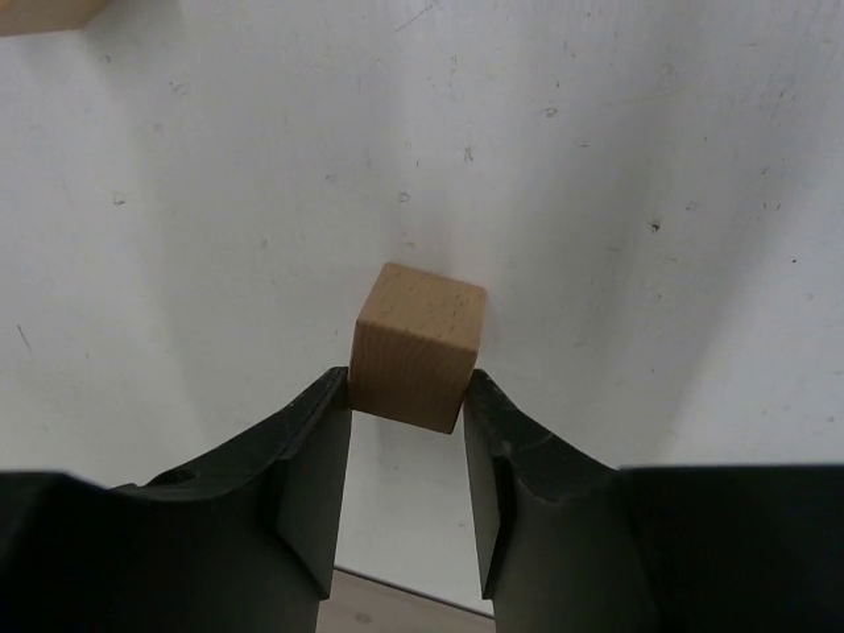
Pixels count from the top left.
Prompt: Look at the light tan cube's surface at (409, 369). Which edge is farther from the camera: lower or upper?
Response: lower

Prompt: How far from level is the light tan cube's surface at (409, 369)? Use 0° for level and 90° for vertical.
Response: 2°

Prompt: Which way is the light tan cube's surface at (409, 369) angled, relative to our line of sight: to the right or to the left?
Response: left

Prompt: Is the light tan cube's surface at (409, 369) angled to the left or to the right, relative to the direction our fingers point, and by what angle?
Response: left by 10°

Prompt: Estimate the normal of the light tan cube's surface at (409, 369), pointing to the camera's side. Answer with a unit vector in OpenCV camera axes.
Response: (-0.17, 0.56, -0.81)

